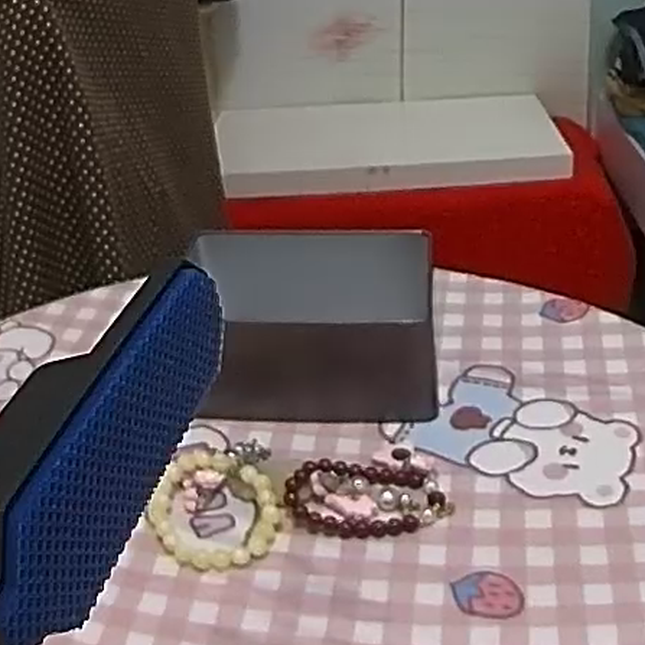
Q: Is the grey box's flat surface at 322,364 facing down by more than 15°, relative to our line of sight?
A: Yes.
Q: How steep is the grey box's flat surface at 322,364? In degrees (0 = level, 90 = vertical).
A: 89°.
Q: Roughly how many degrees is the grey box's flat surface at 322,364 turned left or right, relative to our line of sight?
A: Left by 6°.
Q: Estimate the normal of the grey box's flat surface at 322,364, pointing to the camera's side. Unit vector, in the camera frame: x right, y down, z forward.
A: (-0.09, 0.57, -0.82)
